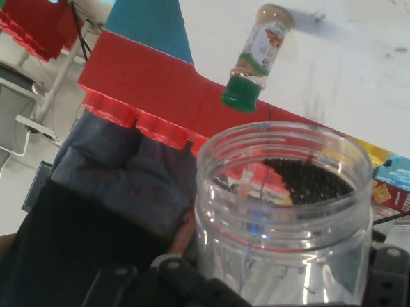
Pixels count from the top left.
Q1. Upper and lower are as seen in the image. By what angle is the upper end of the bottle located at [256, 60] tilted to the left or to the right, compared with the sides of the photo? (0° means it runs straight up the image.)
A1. to the right by 24°

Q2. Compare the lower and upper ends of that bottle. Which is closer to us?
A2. the lower end

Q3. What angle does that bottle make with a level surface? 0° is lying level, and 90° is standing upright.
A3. 87°

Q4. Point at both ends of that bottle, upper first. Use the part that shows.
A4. [280, 7] and [235, 109]

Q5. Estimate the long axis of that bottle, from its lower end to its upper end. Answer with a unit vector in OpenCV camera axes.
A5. (0.40, -0.91, 0.10)

